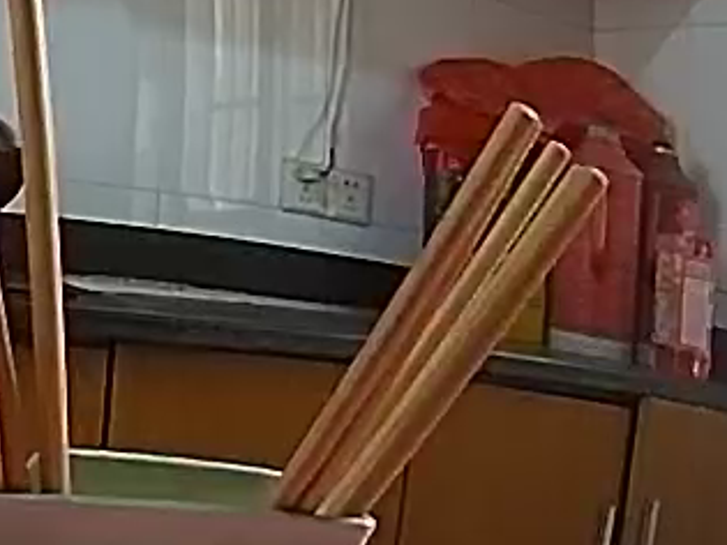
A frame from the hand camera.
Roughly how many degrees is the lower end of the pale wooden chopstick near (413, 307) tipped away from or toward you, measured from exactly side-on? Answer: 8° away from me
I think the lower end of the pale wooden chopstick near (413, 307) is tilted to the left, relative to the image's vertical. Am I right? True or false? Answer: true
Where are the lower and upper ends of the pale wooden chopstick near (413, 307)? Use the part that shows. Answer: (288, 502) and (531, 109)
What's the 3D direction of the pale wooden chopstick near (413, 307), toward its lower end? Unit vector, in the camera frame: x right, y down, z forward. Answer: (-0.54, 0.83, 0.13)
